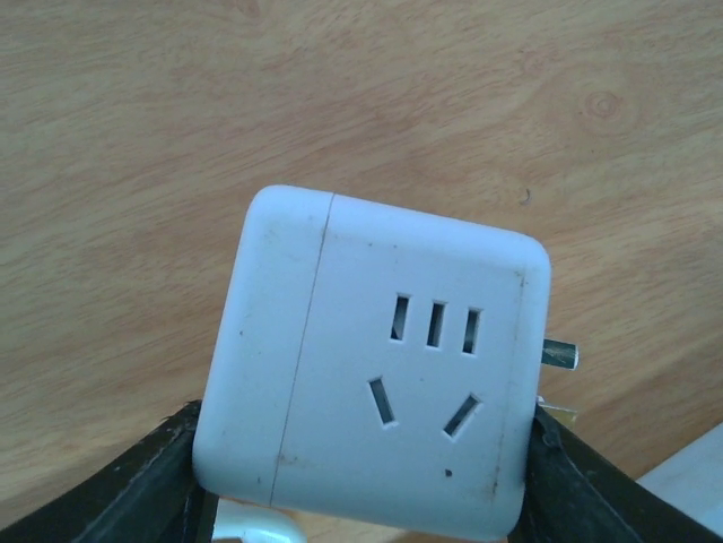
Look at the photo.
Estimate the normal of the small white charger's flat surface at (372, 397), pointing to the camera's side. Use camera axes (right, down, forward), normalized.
(0.09, -0.13, -0.99)
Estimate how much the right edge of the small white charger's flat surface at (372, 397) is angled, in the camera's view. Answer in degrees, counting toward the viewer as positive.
-6
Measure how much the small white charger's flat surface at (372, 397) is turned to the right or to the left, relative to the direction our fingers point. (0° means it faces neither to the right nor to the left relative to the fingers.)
6° to the right.
